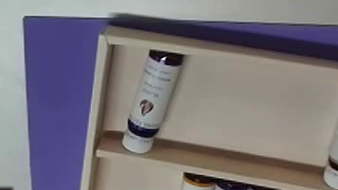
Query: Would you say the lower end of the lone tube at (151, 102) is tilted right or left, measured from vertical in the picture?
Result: left
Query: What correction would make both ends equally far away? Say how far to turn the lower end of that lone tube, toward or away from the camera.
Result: turn it toward the camera by 24°
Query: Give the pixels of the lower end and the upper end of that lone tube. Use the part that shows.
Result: (134, 153) and (169, 50)
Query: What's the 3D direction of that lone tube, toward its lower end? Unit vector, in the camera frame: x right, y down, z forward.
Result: x=-0.30, y=0.87, z=0.38
